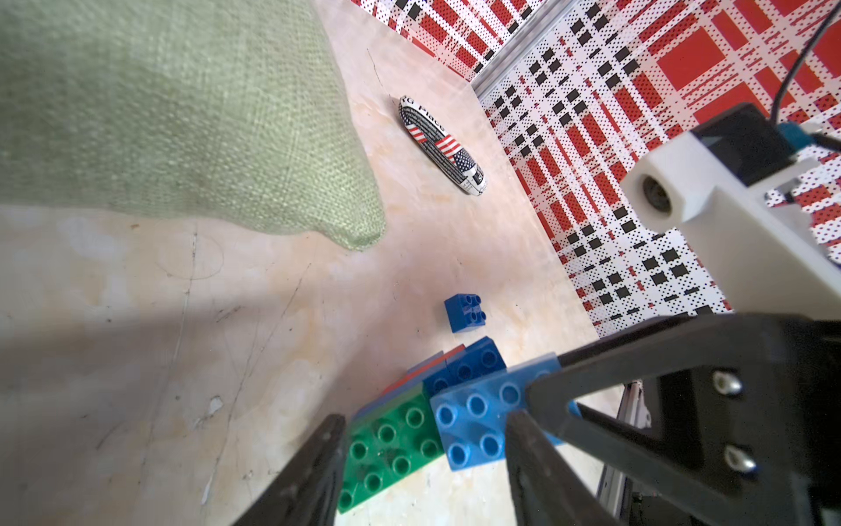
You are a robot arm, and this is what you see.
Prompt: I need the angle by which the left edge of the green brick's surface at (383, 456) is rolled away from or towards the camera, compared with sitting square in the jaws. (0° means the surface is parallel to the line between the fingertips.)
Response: 3 deg towards the camera.

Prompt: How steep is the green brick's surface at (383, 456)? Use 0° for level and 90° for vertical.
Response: 45 deg.

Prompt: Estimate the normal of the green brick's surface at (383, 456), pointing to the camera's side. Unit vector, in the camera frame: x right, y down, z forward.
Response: x=0.04, y=-0.16, z=-0.99

